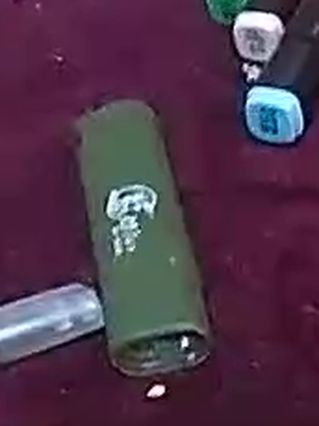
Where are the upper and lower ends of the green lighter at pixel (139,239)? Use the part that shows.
(113,101) and (161,378)
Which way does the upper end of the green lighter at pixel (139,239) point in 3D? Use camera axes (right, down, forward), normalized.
(-0.11, -0.64, 0.76)
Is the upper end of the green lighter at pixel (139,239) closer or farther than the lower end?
farther
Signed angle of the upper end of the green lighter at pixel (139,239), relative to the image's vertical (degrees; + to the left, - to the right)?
10
